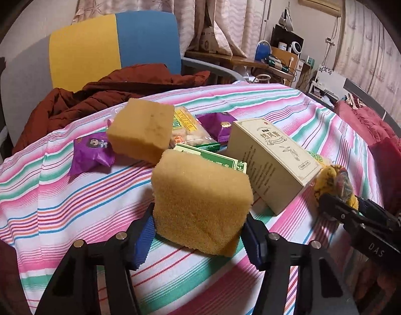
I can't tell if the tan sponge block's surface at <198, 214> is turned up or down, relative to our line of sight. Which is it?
down

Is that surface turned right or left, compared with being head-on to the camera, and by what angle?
10° left

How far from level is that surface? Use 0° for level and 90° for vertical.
63°

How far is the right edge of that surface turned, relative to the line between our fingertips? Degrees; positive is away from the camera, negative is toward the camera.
-9

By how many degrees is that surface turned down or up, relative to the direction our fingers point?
2° down

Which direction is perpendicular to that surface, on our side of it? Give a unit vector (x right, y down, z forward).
(-0.13, 0.26, -0.96)

